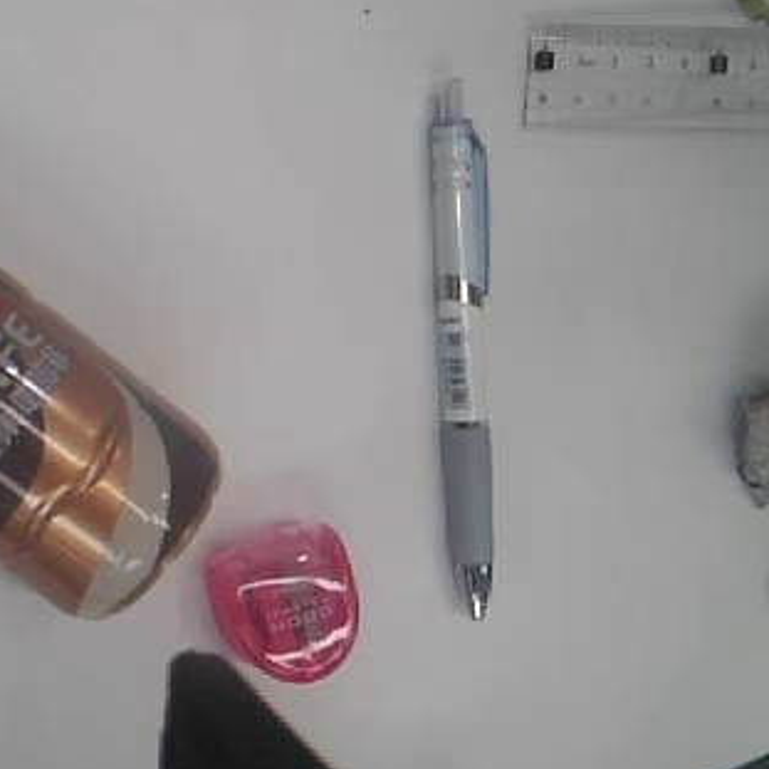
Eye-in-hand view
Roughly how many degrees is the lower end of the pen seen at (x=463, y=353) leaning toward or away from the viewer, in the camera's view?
0°
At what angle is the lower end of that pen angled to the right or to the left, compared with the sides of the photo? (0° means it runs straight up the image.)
Right by 1°
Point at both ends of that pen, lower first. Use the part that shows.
(x=470, y=619) and (x=457, y=81)
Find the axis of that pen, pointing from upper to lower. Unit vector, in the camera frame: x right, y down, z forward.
(0.03, 1.00, 0.02)
